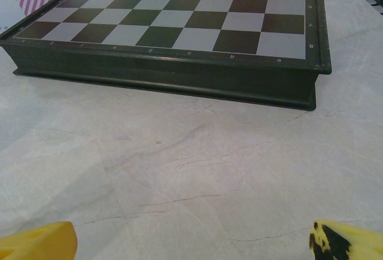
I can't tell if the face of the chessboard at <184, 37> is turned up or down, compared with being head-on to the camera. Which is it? Up
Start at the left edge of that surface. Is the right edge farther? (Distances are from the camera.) No
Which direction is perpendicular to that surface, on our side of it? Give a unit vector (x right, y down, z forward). x=-0.08, y=-0.65, z=-0.75
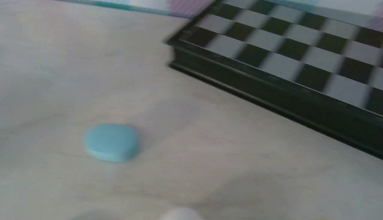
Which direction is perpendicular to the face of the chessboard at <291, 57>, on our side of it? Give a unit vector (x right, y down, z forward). x=-0.02, y=-0.65, z=-0.76
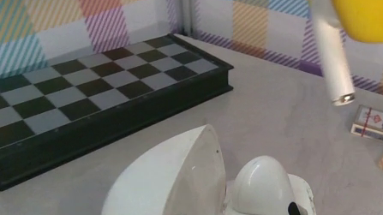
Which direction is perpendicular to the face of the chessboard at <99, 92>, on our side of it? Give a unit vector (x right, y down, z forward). x=-0.04, y=-0.84, z=-0.54
